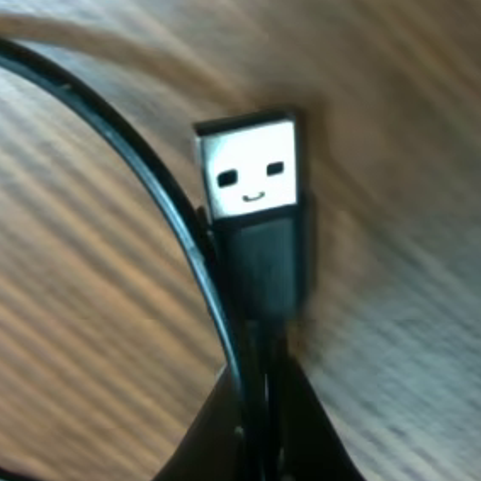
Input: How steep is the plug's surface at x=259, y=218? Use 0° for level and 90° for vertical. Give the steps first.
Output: Normal (right, down, forward): [0.06, 0.59, -0.81]
Up: [-0.21, 0.59, -0.78]
Result: 16°.
